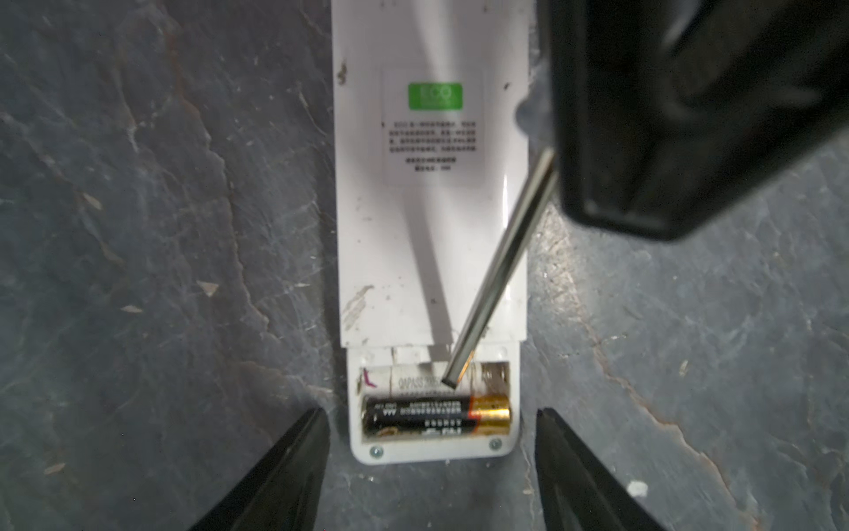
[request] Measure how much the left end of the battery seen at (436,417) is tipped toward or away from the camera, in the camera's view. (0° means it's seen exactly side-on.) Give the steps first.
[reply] Ends: left (362,419); right (511,414)
Axis, right to left (right, down, forward): x=-1.00, y=0.01, z=-0.03
Result: 4 degrees toward
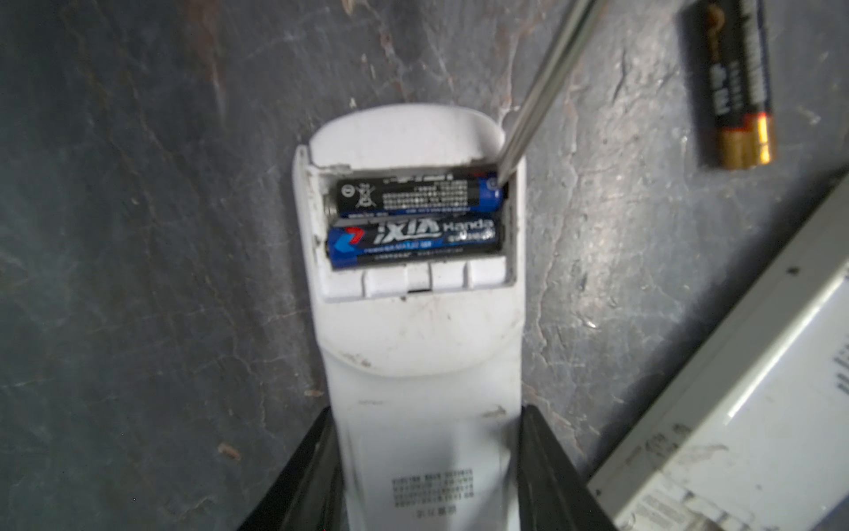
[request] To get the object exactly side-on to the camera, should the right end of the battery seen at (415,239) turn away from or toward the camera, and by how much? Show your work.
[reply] Ends: right (501,228); left (327,251)
Axis, left to right (right, down, forward): x=0.99, y=-0.13, z=0.06
Result: turn it 2 degrees toward the camera
